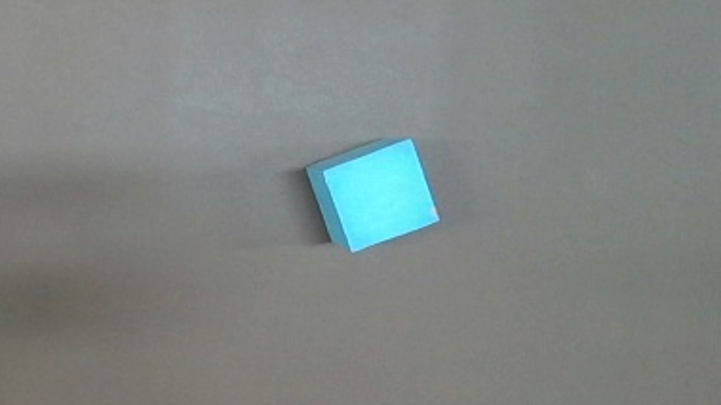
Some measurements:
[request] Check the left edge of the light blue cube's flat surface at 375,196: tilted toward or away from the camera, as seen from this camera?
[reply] Toward.
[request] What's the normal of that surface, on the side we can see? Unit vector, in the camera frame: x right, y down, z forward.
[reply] [0.25, 0.04, -0.97]
